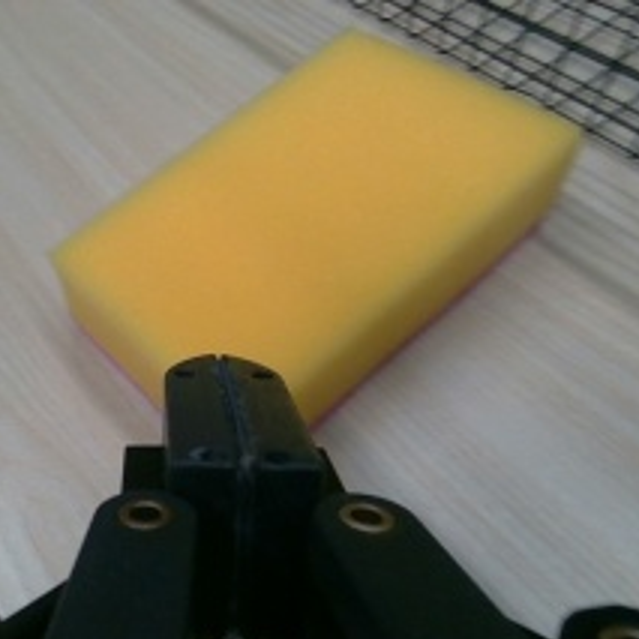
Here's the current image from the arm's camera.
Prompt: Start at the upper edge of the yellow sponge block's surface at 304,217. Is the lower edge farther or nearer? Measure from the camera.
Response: nearer

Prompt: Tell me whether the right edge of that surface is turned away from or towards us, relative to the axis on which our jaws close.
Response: towards us

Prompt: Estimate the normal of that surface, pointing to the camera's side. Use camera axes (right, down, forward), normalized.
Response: (0.04, -0.52, -0.86)

